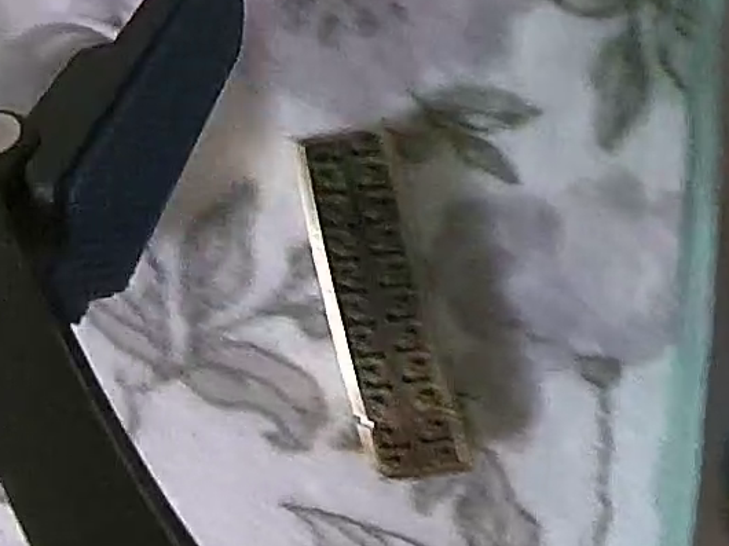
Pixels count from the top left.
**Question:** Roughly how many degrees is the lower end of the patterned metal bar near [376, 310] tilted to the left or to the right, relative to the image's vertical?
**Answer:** 13 deg to the right

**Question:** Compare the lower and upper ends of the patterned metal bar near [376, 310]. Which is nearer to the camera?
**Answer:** the upper end

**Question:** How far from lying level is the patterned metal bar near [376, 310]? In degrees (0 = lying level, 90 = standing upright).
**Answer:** 1 deg

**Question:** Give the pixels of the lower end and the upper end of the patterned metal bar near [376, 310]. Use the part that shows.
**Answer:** [423, 481] and [339, 133]

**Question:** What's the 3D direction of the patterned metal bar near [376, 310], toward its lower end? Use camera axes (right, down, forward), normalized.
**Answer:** [0.18, 0.98, 0.11]

